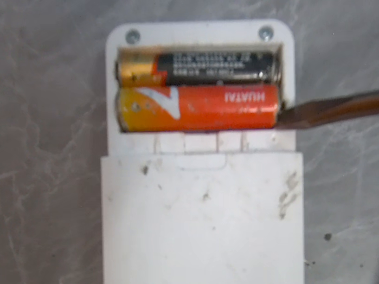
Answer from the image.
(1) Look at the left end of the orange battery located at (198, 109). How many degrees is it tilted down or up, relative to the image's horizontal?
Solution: 2° down
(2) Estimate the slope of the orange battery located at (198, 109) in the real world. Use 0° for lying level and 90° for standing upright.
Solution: 11°
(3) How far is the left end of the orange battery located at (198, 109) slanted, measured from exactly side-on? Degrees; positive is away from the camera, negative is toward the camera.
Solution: 2
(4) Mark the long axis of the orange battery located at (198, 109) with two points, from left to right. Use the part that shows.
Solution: (116, 112) and (279, 106)
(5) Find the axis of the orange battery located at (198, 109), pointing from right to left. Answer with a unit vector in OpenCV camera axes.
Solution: [-1.00, 0.04, 0.07]
